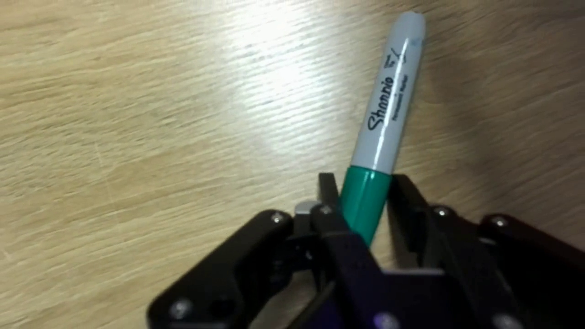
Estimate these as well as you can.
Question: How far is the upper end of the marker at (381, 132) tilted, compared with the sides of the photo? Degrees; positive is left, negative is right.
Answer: -15

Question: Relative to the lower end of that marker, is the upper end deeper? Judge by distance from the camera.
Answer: yes

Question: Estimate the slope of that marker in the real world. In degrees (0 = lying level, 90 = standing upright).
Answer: 5°

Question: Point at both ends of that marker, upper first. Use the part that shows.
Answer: (412, 11) and (353, 240)

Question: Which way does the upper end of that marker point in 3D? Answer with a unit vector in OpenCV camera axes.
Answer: x=0.29, y=-0.93, z=0.21

